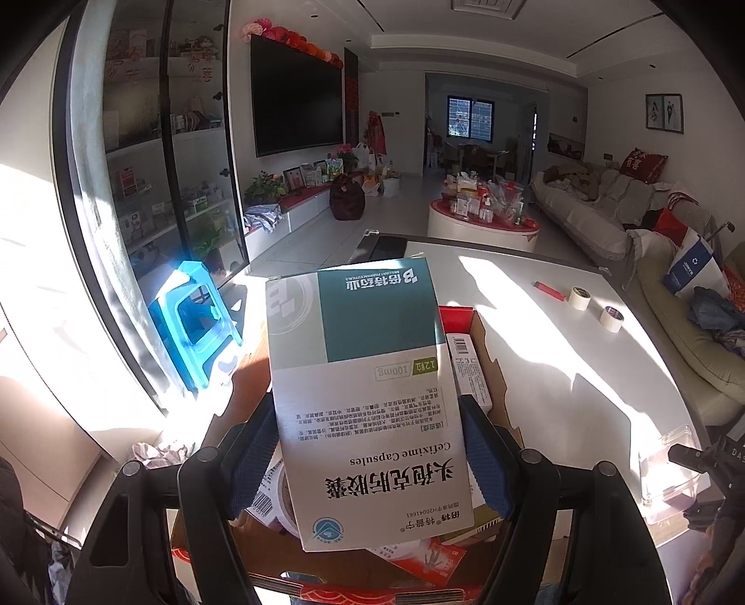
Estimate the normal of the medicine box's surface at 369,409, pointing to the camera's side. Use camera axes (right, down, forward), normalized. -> [0.00, -0.39, -0.92]
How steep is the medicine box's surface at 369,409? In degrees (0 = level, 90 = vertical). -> 33°.
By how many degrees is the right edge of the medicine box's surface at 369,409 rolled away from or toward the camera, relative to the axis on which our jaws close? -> Toward by 2°.
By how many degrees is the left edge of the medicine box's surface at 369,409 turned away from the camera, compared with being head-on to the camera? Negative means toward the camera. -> 1
